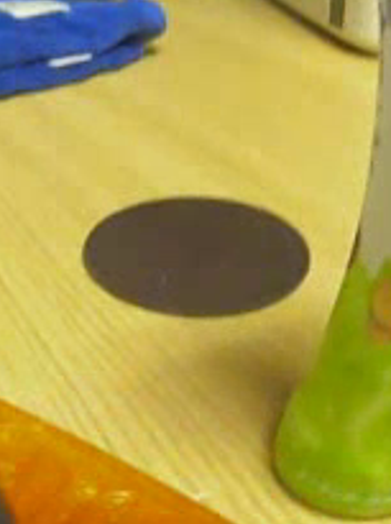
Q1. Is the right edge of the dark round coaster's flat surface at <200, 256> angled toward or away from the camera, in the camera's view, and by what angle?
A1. away by 7 deg

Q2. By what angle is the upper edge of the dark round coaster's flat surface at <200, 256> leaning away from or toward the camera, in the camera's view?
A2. away by 55 deg

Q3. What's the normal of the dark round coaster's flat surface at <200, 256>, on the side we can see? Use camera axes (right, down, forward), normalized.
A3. [0.07, -0.81, -0.58]

